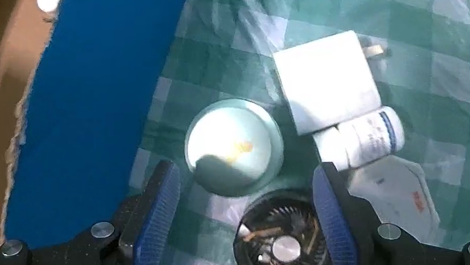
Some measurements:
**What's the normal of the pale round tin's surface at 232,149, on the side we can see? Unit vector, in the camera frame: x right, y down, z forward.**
x=-0.12, y=-0.04, z=-0.99

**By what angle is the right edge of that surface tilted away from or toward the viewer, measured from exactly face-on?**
Toward by 8 degrees

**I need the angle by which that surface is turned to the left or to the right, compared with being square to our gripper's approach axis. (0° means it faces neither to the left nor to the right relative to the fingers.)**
Left by 6 degrees

